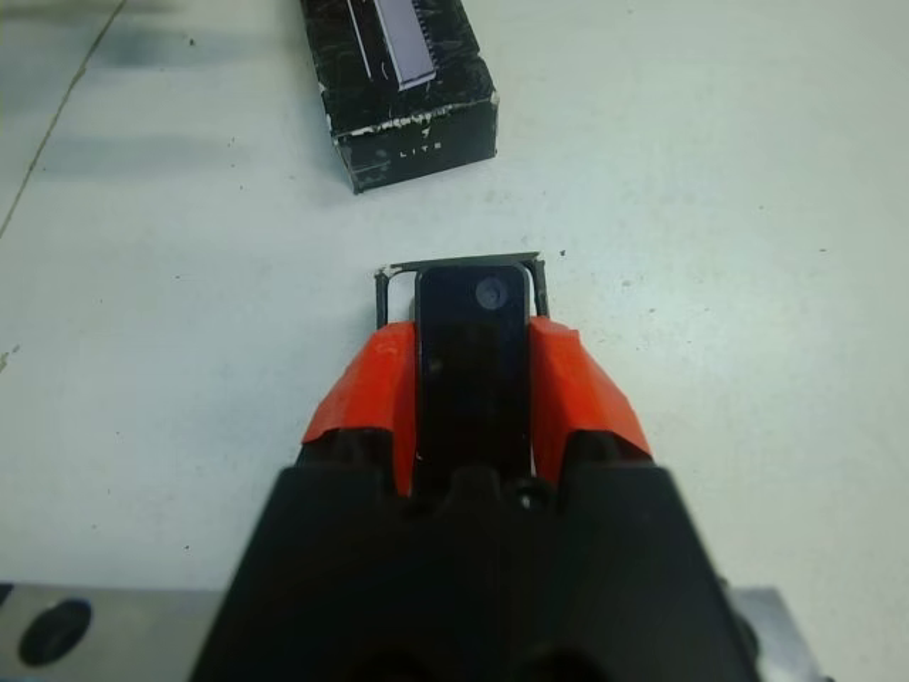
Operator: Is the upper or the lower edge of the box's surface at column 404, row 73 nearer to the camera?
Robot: The lower edge
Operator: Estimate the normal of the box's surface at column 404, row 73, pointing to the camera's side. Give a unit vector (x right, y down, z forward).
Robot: [-0.06, -0.31, -0.95]
